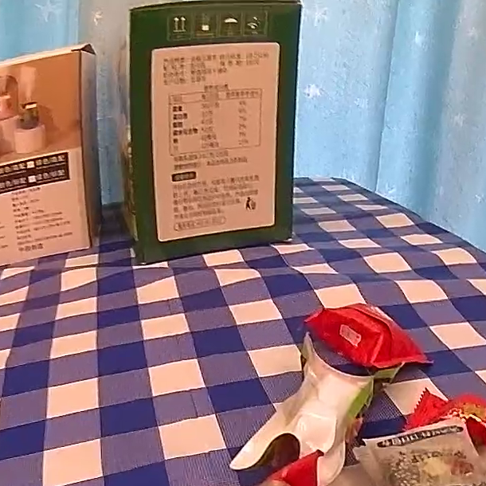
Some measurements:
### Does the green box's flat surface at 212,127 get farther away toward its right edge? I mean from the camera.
yes

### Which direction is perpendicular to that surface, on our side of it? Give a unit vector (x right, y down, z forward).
(0.27, 0.27, -0.92)

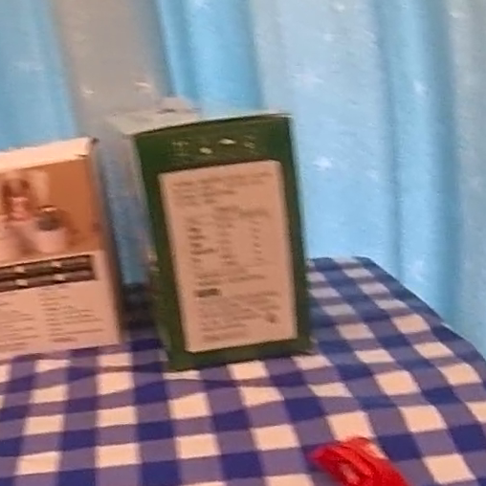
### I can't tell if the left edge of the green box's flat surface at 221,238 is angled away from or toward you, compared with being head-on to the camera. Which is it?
toward me

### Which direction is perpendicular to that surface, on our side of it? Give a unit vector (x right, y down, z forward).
(0.23, 0.24, -0.94)

